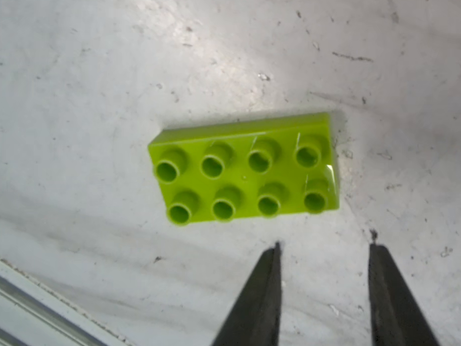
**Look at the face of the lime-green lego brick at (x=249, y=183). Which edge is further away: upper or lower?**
lower

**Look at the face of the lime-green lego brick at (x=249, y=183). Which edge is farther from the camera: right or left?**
left

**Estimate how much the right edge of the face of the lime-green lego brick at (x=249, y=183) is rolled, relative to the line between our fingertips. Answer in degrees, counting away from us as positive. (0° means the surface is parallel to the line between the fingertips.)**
-2

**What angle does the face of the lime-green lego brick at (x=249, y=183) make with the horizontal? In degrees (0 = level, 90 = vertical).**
2°

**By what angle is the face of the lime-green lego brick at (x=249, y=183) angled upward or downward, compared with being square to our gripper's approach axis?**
up by 11°

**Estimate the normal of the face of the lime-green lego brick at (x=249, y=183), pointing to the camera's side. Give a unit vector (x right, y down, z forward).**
(-0.30, 0.50, -0.82)

